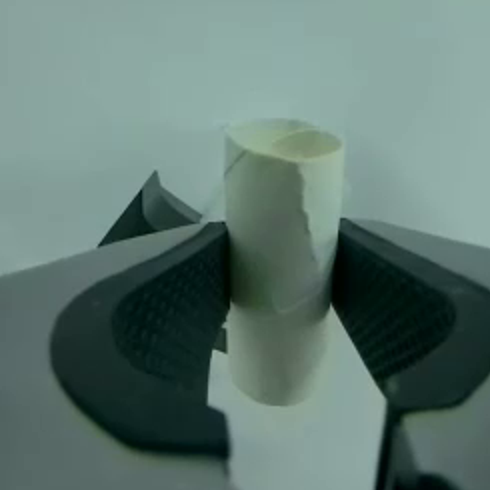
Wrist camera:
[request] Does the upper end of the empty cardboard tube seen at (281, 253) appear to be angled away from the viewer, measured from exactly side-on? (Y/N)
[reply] N
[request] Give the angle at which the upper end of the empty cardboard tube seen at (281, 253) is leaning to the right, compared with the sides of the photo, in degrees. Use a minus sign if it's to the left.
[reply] 3
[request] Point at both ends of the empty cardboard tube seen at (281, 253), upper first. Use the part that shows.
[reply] (287, 119) and (272, 405)
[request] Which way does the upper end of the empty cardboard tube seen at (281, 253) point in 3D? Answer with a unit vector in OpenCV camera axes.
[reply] x=-0.01, y=-0.78, z=-0.63
